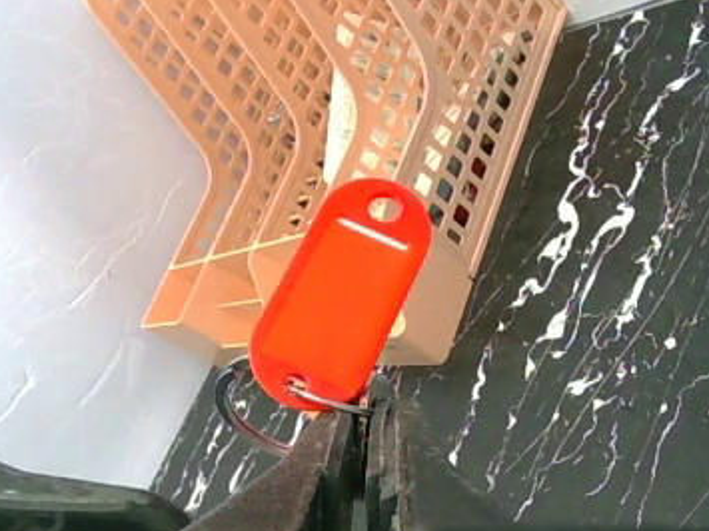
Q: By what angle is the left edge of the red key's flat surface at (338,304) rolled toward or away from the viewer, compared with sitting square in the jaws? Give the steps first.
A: Normal (right, down, forward): [0.00, -0.40, -0.92]
Line between the fingertips: [1.00, 0.00, -0.04]
Result: 2 degrees toward.
